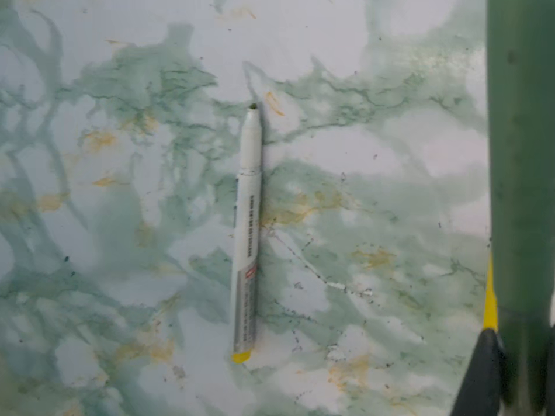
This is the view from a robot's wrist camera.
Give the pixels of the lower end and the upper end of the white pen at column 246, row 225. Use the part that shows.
column 240, row 362 and column 252, row 103
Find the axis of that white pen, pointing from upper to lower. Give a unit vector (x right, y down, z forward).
[-0.01, 0.90, 0.43]
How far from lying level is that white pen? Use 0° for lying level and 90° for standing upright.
1°
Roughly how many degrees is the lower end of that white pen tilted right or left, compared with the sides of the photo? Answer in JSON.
{"direction": "left", "degrees": 3}
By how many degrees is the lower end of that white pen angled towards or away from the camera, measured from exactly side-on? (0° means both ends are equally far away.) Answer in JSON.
{"direction": "away", "degrees": 29}
